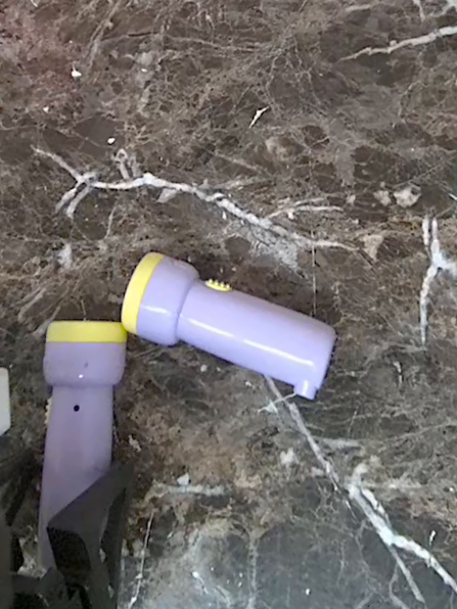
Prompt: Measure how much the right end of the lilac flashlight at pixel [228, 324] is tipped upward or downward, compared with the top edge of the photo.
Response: downward by 21°

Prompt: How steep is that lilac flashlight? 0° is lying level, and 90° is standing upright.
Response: 5°

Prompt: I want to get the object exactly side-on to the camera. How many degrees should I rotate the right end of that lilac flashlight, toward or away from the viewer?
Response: turn it away from the viewer by 7°

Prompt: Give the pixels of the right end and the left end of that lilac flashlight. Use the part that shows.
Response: [328, 363] and [127, 286]

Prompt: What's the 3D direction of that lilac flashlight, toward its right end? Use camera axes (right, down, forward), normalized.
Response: (0.94, 0.33, -0.13)

